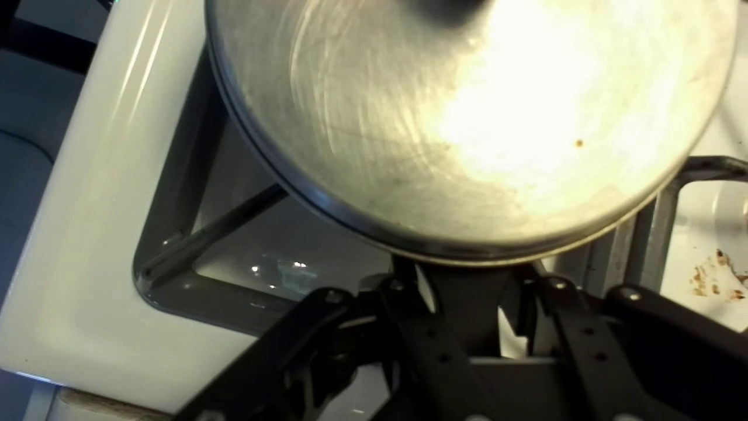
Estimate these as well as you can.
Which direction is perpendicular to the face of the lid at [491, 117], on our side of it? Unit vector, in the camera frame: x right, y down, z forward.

[0.03, -0.06, -1.00]

